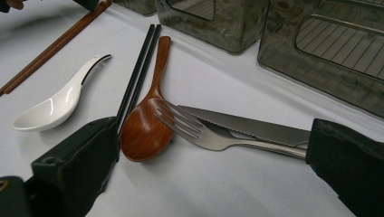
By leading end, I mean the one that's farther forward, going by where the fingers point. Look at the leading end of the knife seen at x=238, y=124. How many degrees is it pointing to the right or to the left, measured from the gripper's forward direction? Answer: to the left by 68 degrees
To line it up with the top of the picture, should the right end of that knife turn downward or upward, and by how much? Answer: turn it upward by 15 degrees
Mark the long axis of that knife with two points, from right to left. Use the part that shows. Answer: x=308, y=142 and x=178, y=108
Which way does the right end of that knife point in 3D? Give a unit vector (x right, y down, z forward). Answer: [0.92, 0.24, -0.31]
